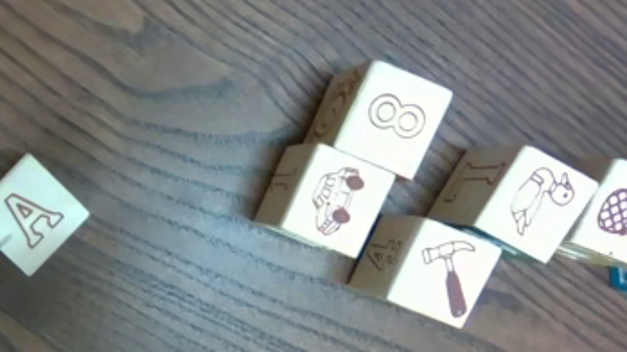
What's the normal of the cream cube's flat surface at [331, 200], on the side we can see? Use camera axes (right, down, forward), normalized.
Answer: [0.39, -0.01, -0.92]
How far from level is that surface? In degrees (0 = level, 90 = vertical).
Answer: 1°
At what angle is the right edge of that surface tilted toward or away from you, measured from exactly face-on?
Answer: away by 24°
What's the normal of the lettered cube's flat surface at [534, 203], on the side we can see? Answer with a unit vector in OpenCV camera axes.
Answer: [0.38, -0.02, -0.92]
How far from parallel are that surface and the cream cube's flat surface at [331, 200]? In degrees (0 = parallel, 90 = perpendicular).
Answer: 1°
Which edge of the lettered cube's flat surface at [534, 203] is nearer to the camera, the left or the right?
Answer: left
